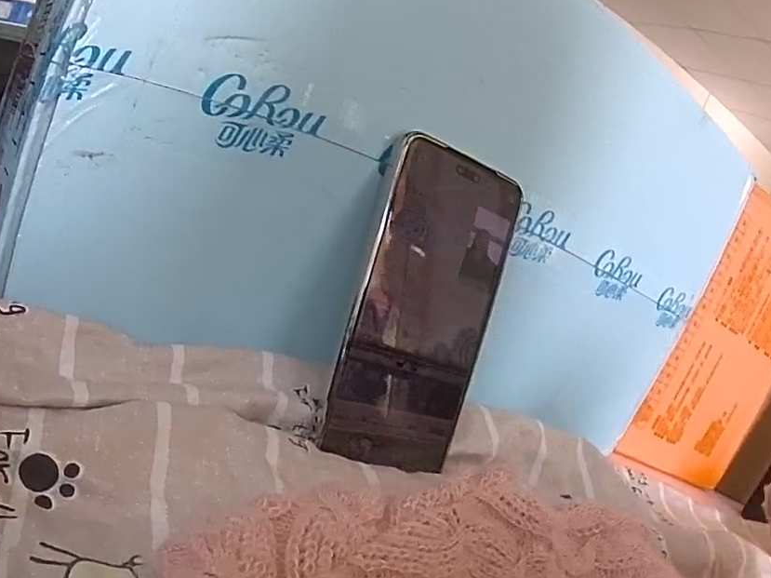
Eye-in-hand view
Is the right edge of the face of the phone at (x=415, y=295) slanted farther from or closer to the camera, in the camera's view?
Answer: Farther from the camera
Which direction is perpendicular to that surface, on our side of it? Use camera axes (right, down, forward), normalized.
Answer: (0.54, 0.07, -0.84)
